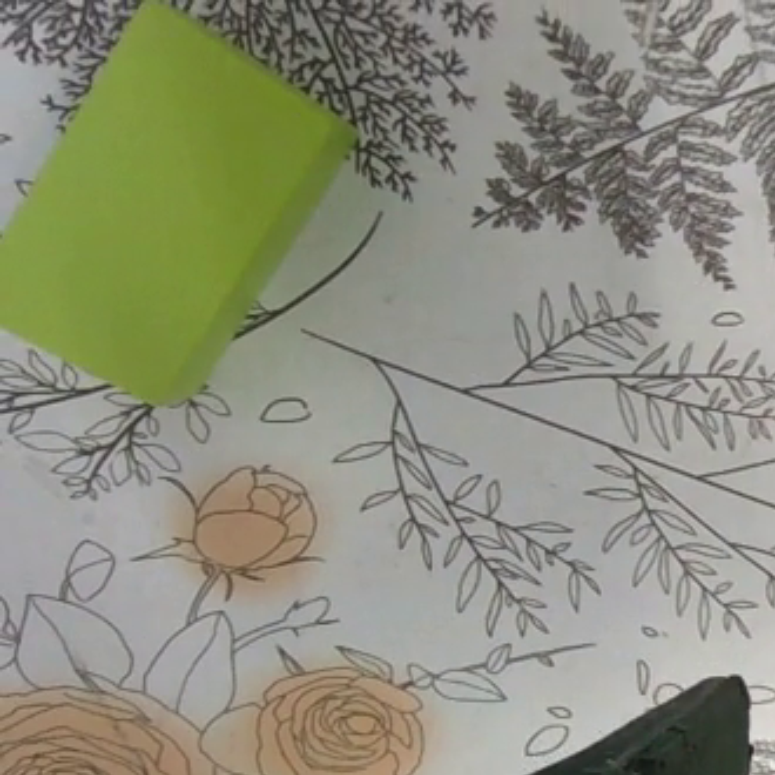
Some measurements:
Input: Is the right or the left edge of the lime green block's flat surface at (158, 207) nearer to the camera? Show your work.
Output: Normal (right, down, forward): (-0.23, 0.17, -0.96)
Result: Right
